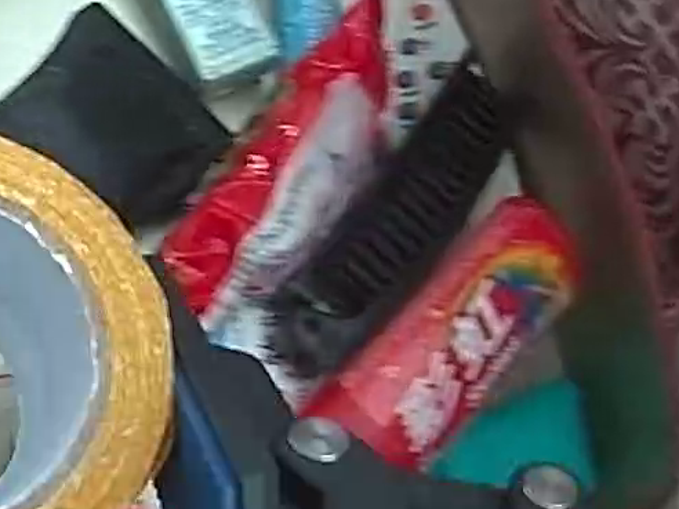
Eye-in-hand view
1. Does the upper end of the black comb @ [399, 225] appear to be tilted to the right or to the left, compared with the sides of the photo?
to the right
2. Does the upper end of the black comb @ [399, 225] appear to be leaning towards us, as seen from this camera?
no
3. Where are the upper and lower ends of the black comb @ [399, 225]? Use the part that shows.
[503, 80] and [283, 362]
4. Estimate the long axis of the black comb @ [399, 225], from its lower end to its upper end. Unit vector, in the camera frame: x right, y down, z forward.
x=0.58, y=-0.66, z=0.48
